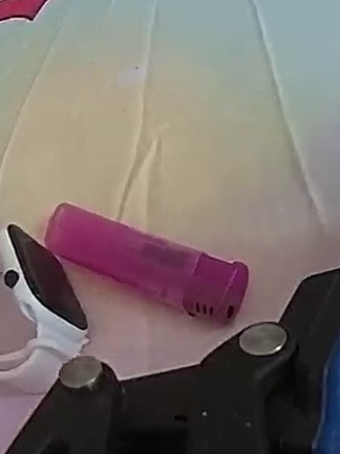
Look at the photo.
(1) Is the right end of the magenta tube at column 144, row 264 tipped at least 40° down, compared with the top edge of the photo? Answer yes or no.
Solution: No
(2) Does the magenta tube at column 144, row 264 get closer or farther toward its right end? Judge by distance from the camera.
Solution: Closer
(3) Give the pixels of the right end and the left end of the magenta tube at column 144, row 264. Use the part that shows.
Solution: column 243, row 301 and column 47, row 221
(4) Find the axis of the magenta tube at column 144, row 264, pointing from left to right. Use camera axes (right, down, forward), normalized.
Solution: x=0.78, y=0.24, z=-0.57
